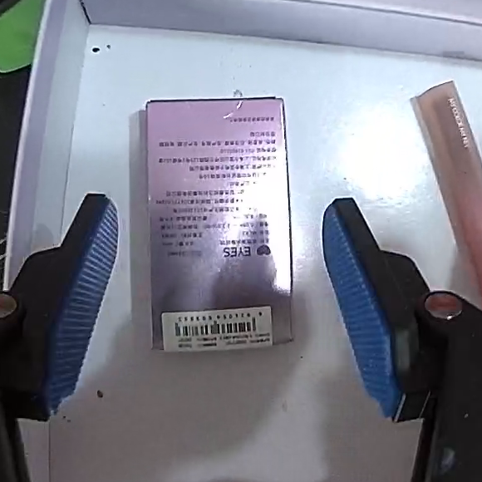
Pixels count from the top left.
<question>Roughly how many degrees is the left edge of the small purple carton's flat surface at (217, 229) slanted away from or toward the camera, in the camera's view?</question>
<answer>3 degrees toward</answer>
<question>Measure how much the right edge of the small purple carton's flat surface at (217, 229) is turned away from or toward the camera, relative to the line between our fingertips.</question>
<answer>2 degrees away</answer>
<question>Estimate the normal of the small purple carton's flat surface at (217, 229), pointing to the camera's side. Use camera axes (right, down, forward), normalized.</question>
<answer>[0.09, 0.02, -1.00]</answer>
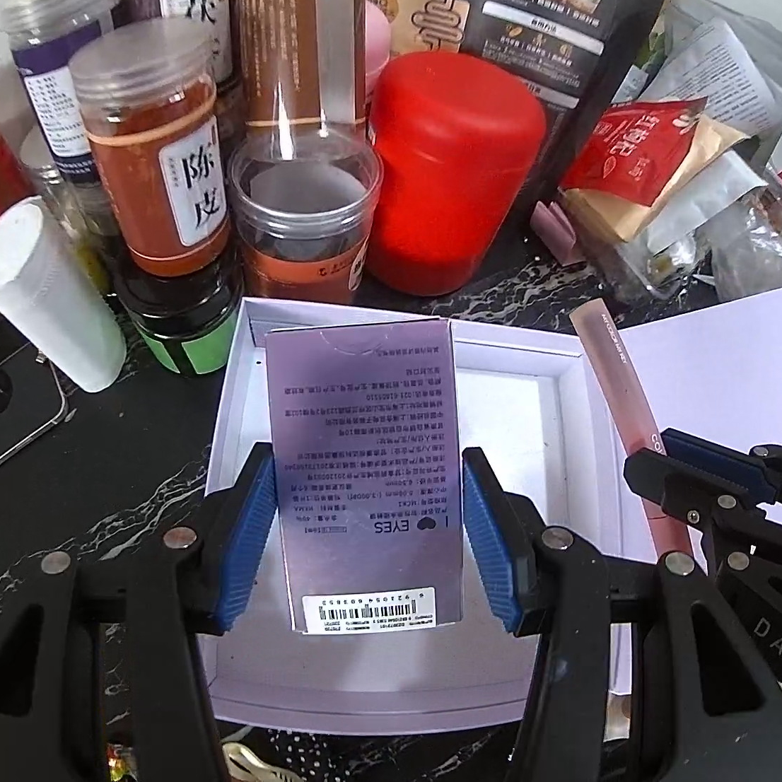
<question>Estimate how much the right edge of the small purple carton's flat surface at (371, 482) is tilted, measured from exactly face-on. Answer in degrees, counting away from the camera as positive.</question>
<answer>2</answer>
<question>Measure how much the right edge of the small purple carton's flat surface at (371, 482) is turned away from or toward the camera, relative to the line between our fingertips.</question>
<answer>0 degrees</answer>
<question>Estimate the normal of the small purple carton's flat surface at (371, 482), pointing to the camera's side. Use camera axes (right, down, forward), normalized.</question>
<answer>[0.07, 0.02, -1.00]</answer>
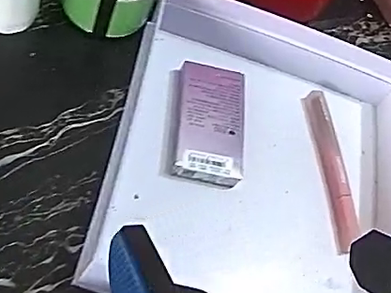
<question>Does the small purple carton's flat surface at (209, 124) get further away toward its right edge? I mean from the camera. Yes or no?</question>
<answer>Yes</answer>
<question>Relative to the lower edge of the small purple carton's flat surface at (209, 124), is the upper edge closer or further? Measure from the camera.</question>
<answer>Further</answer>
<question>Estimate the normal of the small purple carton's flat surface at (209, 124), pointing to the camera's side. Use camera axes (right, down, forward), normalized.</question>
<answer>[0.32, -0.44, -0.84]</answer>
